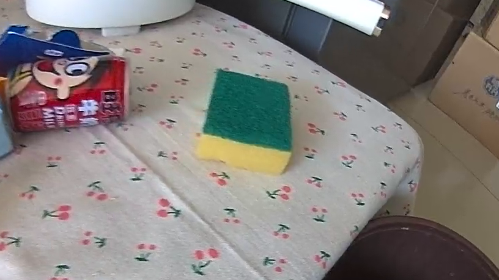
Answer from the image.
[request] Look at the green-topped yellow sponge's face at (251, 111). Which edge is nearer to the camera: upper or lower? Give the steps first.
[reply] Normal (right, down, forward): [0.22, -0.75, -0.62]
Result: The lower edge
